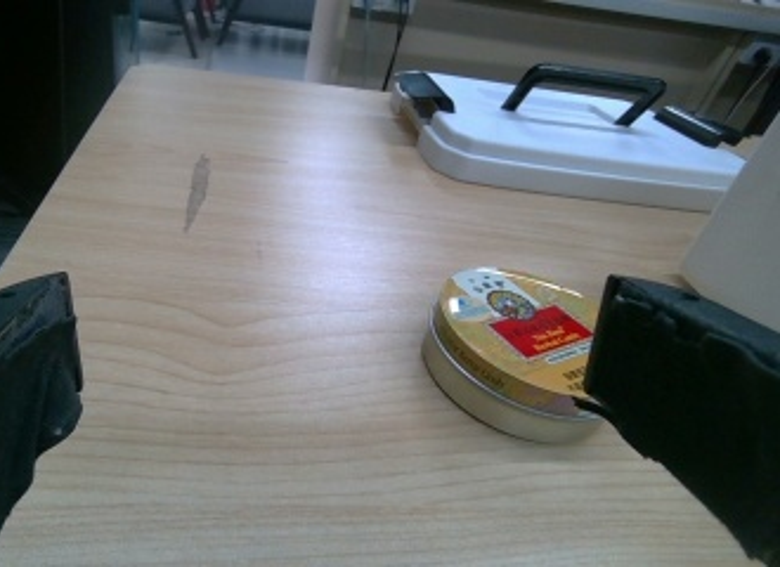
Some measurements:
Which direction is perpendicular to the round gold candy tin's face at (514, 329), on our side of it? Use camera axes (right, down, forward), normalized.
(0.24, -0.80, -0.55)
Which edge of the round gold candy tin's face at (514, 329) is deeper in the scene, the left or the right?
the right edge
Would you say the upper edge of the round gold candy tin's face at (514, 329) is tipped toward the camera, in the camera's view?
no
